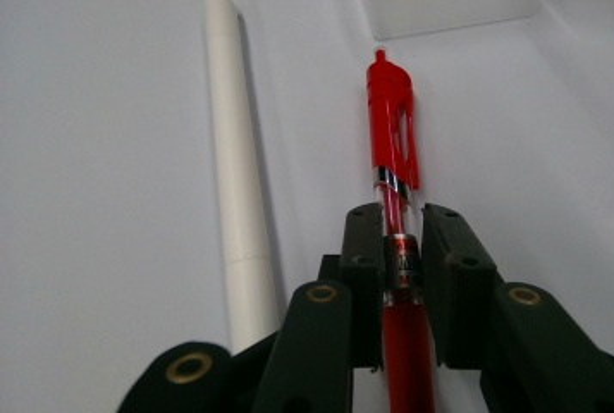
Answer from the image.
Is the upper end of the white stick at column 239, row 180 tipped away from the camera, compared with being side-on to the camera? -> Yes.
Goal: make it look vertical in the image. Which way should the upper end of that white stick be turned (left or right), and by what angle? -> Turn it 6 degrees right.
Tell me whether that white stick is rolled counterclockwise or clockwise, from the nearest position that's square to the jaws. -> Counterclockwise.
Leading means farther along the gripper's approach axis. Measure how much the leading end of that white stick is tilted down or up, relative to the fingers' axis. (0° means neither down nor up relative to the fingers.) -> 47 degrees up.
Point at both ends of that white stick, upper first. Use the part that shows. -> column 220, row 0 and column 257, row 347
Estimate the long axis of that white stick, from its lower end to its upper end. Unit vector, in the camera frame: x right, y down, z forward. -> x=-0.16, y=-0.89, z=0.43
